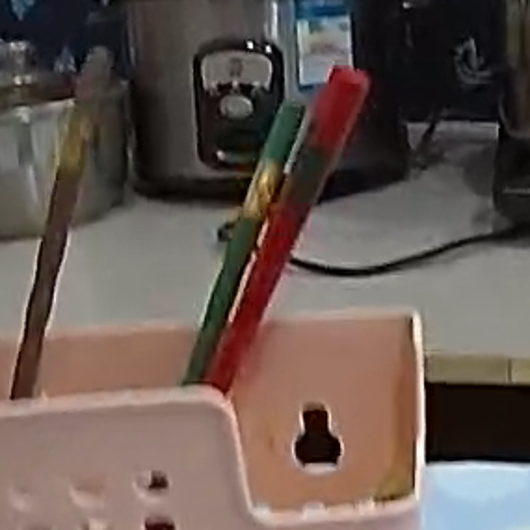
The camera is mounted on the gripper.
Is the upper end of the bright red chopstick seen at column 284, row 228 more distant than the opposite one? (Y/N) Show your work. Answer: Ends: upper column 356, row 70; lower column 215, row 388
Axis, lower to upper (right, down, forward): (0.37, -0.89, -0.27)
Result: N
